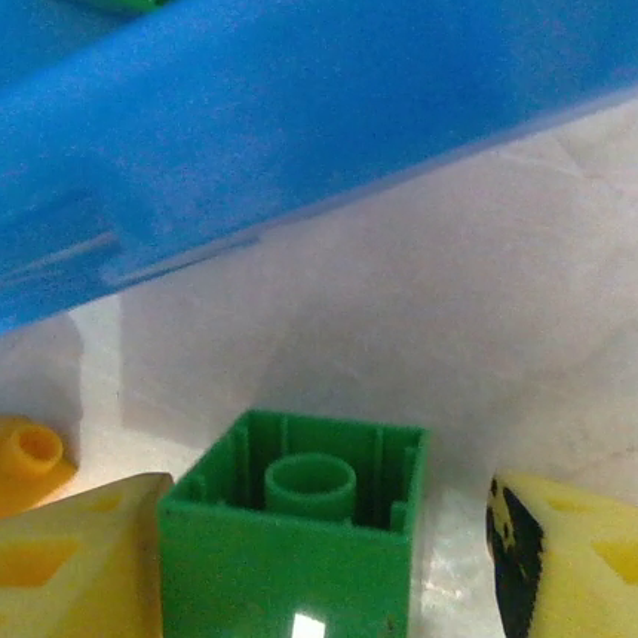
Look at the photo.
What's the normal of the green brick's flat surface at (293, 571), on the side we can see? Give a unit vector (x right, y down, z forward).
[-0.17, 0.13, -0.98]

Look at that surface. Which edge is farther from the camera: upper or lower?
the lower edge

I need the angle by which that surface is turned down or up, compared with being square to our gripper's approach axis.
22 deg up

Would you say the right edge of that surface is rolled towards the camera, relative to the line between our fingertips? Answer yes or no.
yes

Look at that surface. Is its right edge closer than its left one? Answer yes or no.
yes

